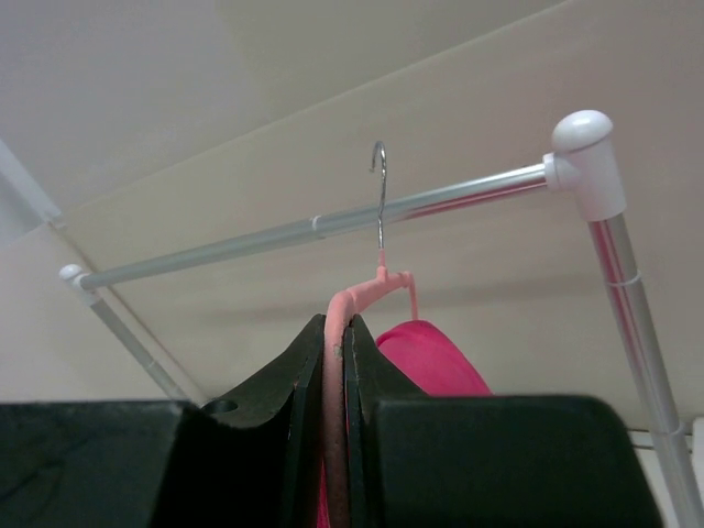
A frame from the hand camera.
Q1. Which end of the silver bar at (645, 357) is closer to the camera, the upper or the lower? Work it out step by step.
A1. Ends: lower (696, 527); upper (606, 218)
Axis, upper to lower (right, down, forward): (0.47, 0.80, 0.38)
Result: the upper end

